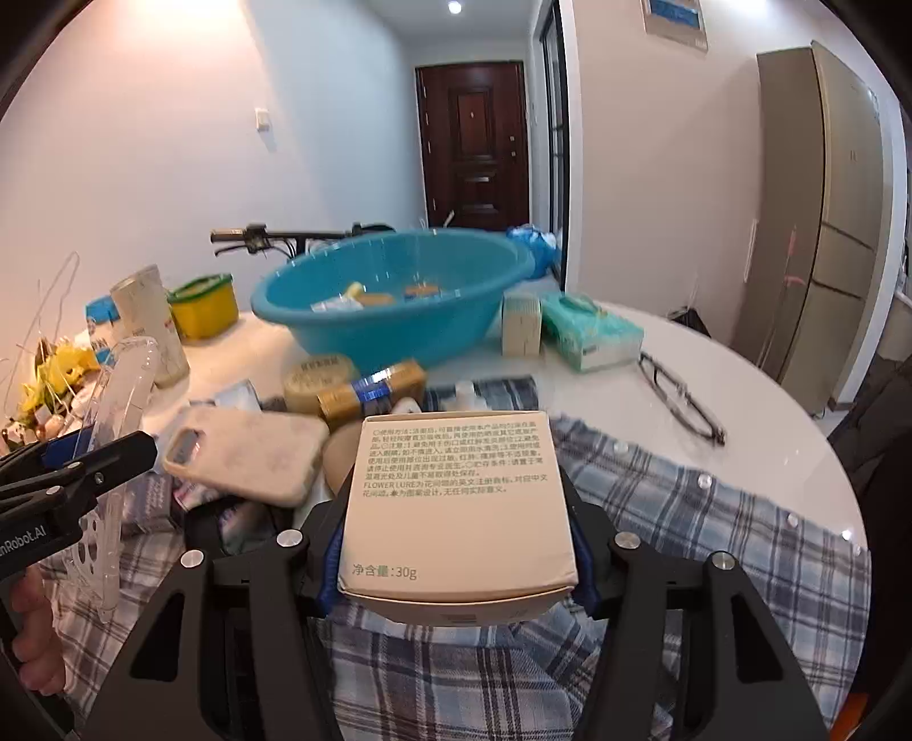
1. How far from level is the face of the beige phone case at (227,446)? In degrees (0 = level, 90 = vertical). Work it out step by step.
Normal (right, down, forward): [-0.12, -0.75, -0.64]
Up: [-0.05, -0.84, -0.53]
Result: 9°
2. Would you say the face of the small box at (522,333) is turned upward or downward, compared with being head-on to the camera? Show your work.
Normal (right, down, forward): [-0.14, 0.53, -0.84]
Result: downward
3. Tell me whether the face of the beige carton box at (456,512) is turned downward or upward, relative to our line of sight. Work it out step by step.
Normal (right, down, forward): [-0.06, -0.76, -0.64]
Result: upward
